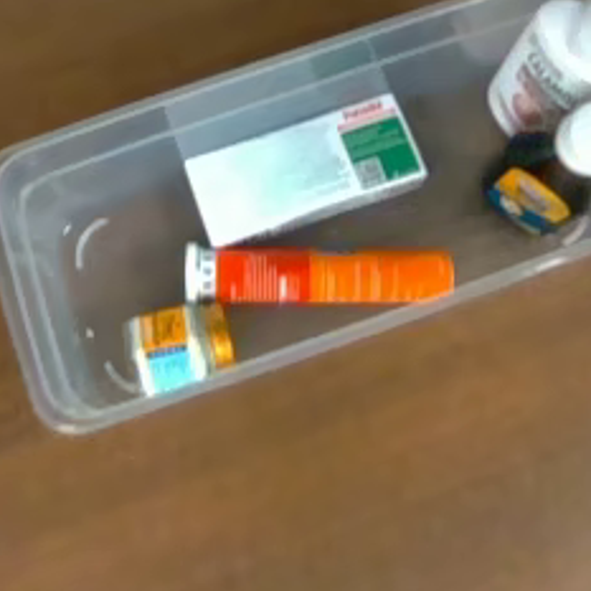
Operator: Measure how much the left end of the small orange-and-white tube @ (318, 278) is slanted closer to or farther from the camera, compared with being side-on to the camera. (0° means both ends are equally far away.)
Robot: 3° closer
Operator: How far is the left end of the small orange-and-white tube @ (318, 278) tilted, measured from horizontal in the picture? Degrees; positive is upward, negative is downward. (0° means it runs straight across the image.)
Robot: 0
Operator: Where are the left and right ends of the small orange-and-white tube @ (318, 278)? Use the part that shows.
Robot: (186, 278) and (453, 278)
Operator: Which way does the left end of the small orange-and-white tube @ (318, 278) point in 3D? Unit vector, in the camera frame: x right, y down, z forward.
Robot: x=-1.00, y=0.00, z=-0.02
